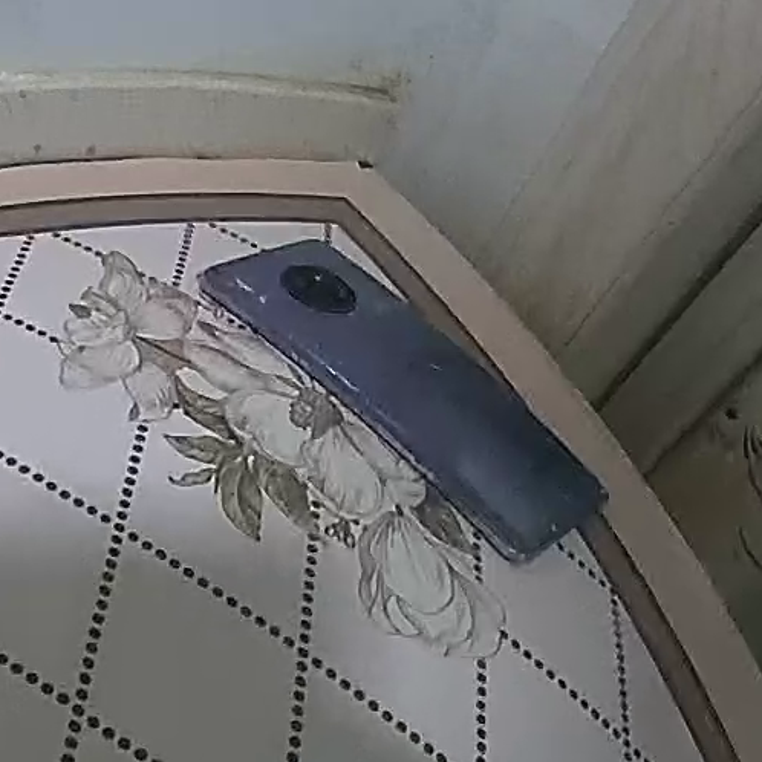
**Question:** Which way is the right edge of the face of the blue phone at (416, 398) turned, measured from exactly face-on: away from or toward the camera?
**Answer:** Away.

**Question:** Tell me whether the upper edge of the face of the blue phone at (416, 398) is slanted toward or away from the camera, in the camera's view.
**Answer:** Away.

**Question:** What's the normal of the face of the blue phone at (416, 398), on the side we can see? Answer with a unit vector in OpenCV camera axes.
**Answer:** [0.40, -0.69, -0.61]

